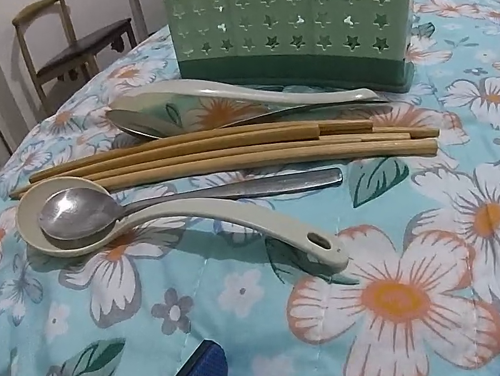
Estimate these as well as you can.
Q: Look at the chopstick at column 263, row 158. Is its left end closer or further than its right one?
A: further
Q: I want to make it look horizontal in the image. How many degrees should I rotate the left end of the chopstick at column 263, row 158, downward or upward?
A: turn it up by 7°
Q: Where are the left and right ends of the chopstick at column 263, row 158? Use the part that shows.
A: column 94, row 187 and column 437, row 145
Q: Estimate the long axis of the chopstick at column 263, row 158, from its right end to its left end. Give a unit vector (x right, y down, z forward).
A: x=-0.96, y=0.10, z=0.25
